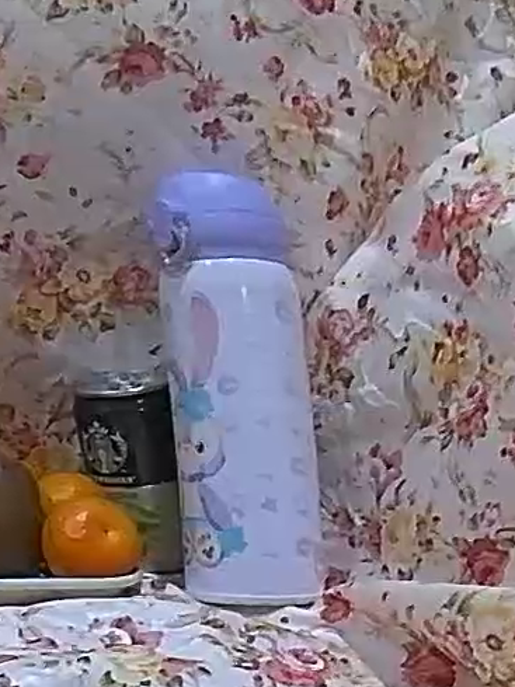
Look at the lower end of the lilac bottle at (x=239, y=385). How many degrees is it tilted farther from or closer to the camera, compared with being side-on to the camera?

Closer to the camera by 6°.

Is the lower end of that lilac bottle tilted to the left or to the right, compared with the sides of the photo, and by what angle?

To the right by 6°.

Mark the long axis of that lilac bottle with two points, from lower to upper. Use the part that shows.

(x=252, y=605) and (x=209, y=169)

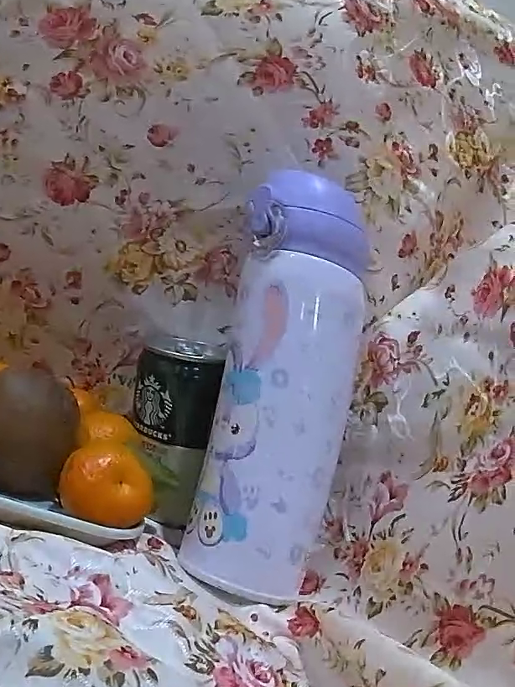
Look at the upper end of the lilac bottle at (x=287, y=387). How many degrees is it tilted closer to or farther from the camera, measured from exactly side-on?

Farther from the camera by 6°.

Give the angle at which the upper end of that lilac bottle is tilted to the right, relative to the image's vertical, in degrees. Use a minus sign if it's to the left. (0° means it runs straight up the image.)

12

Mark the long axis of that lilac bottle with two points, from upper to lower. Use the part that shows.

(x=314, y=174) and (x=228, y=595)

